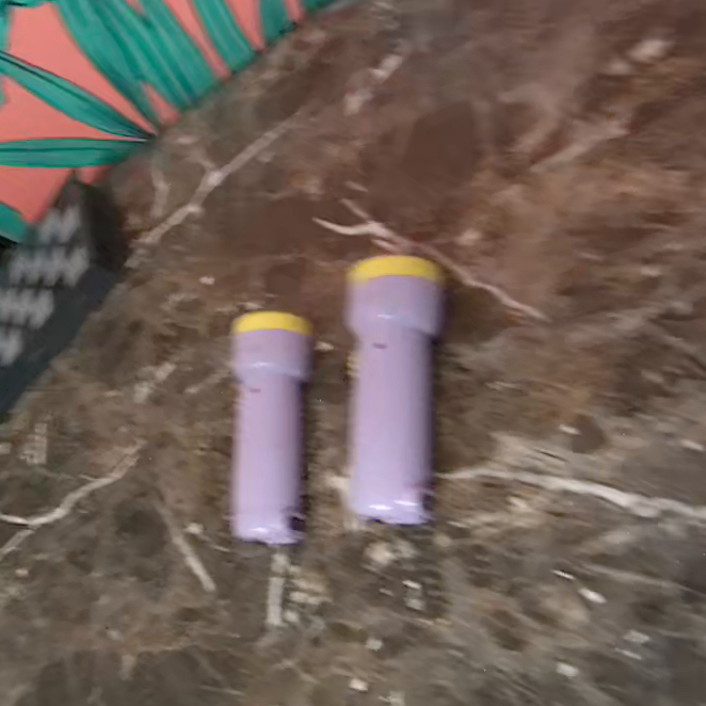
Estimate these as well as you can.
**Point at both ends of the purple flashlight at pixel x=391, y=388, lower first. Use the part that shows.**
x=392, y=524 and x=391, y=255

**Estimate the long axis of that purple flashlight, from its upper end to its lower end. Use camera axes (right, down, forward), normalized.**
(-0.01, 0.97, -0.25)

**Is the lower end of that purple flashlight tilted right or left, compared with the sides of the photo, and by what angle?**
0°

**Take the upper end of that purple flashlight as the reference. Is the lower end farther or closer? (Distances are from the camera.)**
closer

